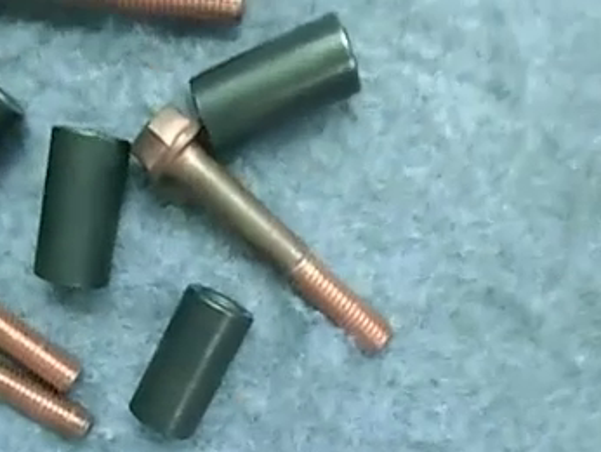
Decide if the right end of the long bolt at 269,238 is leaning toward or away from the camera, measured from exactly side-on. away
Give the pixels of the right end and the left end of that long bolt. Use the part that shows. 385,345 and 148,125
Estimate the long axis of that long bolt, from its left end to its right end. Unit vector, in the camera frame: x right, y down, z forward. [0.73, 0.67, 0.15]
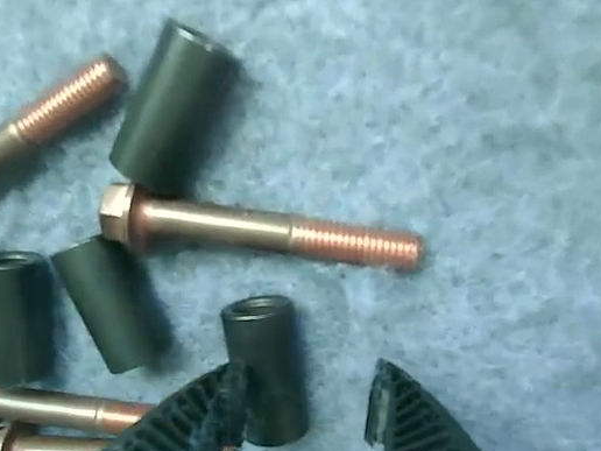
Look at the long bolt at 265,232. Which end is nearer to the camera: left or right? right
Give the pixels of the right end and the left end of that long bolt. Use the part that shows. 424,254 and 100,209
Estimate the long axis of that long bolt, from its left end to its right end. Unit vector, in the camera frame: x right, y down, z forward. [0.99, 0.13, -0.09]
